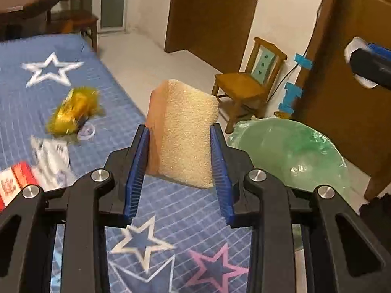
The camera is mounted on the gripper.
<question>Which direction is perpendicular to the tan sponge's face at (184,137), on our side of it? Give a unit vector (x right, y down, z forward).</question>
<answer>[0.42, -0.12, -0.90]</answer>
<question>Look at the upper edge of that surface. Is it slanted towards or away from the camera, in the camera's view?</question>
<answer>Away</answer>
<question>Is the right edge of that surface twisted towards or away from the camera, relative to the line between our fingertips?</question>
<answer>Away</answer>
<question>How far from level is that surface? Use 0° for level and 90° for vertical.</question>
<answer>36 degrees</answer>
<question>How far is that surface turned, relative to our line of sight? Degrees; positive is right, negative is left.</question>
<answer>22</answer>
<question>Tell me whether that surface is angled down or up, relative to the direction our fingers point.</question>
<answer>Up</answer>
